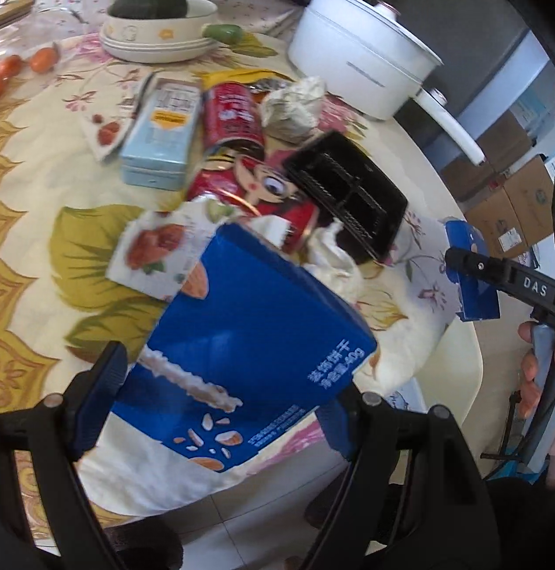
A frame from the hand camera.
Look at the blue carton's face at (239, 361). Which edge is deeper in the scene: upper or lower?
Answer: lower
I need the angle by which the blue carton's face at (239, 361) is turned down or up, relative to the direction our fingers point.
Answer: down by 3 deg
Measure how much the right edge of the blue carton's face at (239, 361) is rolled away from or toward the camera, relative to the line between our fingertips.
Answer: toward by 13 deg
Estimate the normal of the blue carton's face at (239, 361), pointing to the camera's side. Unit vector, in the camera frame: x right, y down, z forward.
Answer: x=0.01, y=0.34, z=-0.94
